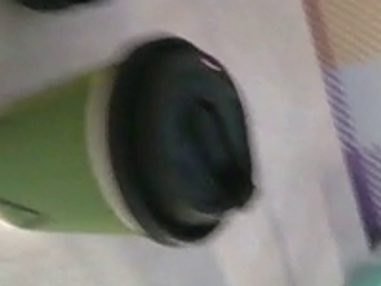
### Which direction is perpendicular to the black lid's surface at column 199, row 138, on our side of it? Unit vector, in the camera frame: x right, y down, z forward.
x=0.73, y=-0.15, z=-0.66

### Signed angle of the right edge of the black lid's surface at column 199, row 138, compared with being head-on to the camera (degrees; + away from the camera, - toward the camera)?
49

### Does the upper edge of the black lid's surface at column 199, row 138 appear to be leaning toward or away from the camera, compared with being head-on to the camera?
away from the camera

